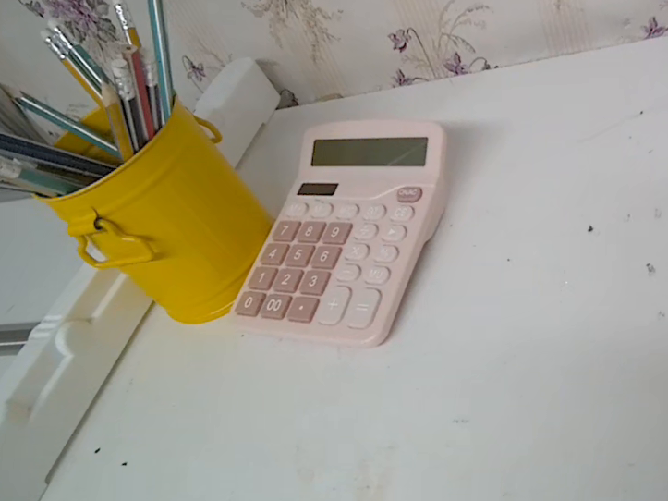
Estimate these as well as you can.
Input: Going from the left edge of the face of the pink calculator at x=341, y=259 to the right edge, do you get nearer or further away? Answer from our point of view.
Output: Nearer
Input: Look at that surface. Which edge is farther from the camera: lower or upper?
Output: Upper
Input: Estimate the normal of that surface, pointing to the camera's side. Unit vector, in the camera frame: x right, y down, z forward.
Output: (-0.52, -0.52, -0.68)
